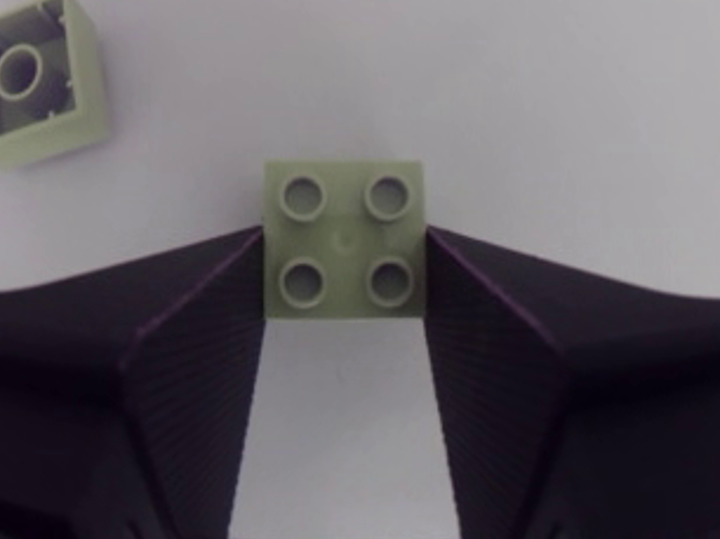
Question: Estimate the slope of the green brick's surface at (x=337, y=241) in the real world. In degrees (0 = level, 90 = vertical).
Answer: 9°

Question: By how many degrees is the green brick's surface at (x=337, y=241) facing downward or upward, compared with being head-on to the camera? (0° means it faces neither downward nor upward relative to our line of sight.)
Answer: 5° downward

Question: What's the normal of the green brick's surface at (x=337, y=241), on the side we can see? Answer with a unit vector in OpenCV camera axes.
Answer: x=0.02, y=0.14, z=-0.99

